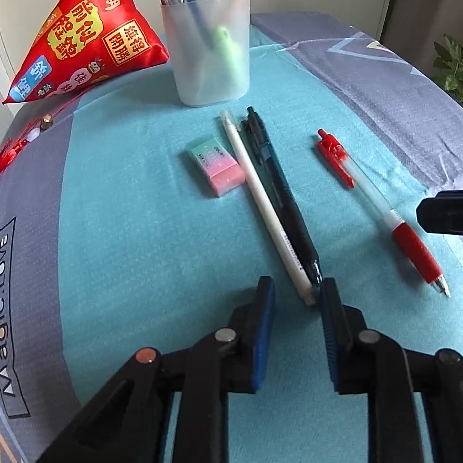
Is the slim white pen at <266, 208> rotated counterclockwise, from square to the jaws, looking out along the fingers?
yes
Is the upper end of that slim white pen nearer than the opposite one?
no
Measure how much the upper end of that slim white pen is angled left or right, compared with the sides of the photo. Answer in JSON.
{"direction": "left", "degrees": 25}
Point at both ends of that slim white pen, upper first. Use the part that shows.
<223, 111> and <312, 305>
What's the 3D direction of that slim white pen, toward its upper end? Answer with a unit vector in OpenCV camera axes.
[-0.30, -0.82, 0.48]
